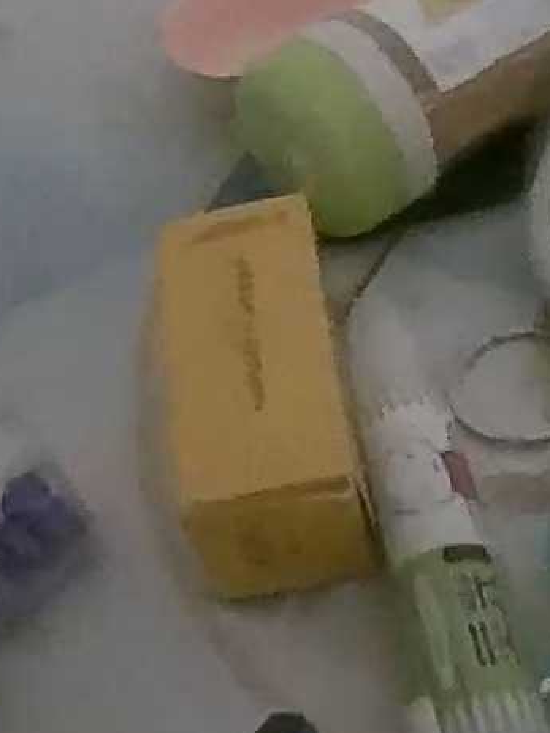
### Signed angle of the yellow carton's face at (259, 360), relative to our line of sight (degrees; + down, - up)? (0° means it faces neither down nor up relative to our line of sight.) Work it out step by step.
Normal (right, down, forward): x=-0.25, y=-0.60, z=-0.76
Result: -39

